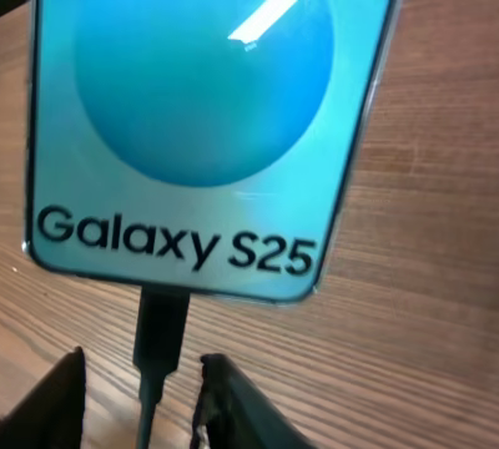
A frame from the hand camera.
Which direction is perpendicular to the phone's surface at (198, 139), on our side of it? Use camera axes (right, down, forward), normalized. [0.15, 0.24, -0.96]
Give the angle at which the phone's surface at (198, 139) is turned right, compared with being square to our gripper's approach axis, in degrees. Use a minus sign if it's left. -5
